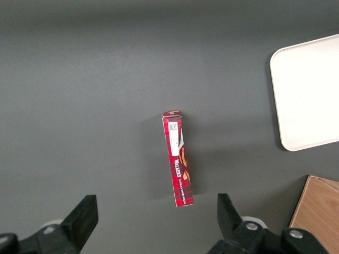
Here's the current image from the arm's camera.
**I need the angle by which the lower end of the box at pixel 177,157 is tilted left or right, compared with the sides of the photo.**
Right by 8 degrees

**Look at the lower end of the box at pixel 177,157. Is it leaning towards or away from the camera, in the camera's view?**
Away from the camera

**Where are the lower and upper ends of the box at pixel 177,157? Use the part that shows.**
184,205 and 171,111

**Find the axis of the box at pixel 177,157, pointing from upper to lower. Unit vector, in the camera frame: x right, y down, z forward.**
x=0.14, y=0.98, z=0.15

